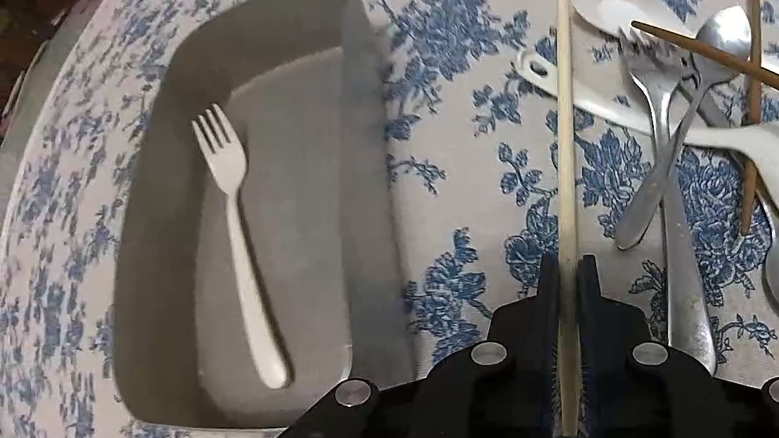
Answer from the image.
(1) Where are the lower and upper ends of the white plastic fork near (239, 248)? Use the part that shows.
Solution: (279, 388) and (222, 103)
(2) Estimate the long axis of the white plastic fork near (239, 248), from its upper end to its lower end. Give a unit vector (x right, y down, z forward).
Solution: x=0.36, y=0.77, z=-0.52
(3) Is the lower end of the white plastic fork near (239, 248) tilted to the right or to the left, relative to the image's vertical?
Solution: To the right
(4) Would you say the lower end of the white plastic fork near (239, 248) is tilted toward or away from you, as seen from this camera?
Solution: Toward me
